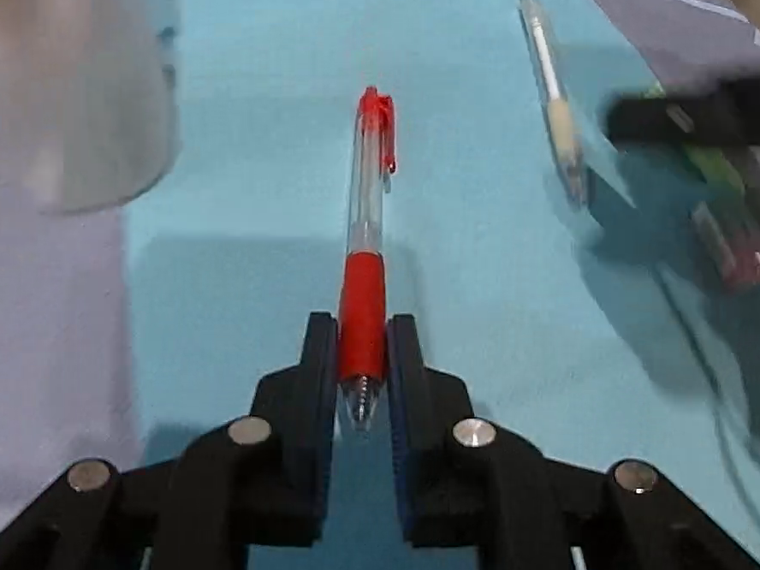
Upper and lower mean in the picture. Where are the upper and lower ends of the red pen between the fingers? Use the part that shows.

(374, 86) and (357, 427)

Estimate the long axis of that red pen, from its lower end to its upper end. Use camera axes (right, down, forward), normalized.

(0.01, -0.74, 0.68)

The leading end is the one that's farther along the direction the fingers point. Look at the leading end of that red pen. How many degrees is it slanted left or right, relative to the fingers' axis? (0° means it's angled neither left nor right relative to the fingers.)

right by 2 degrees

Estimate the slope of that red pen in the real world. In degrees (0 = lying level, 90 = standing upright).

17 degrees

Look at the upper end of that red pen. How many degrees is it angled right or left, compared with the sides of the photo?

right by 3 degrees

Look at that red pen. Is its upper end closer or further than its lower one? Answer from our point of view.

further

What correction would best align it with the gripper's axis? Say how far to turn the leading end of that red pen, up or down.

turn it down by 23 degrees

